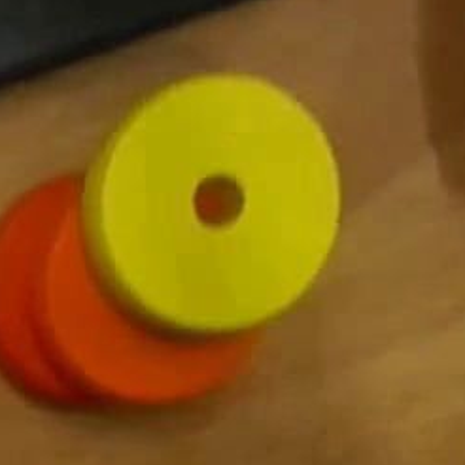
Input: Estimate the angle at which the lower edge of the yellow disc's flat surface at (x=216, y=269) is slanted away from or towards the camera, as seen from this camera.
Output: 2° towards the camera
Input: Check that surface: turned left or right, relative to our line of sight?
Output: Right
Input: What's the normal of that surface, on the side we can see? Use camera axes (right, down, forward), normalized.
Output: [0.38, -0.05, -0.92]
